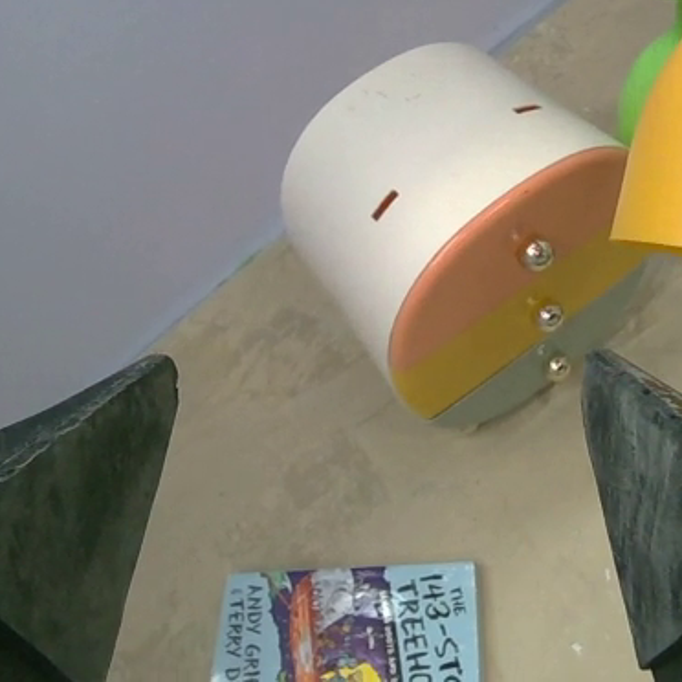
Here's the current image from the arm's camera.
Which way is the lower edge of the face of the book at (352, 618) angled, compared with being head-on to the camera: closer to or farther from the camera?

Closer to the camera.

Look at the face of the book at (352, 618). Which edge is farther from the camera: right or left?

The left edge.

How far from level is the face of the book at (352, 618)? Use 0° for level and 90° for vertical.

2°.

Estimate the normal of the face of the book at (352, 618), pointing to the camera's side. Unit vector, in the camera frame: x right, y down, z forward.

(-0.30, -0.50, -0.81)

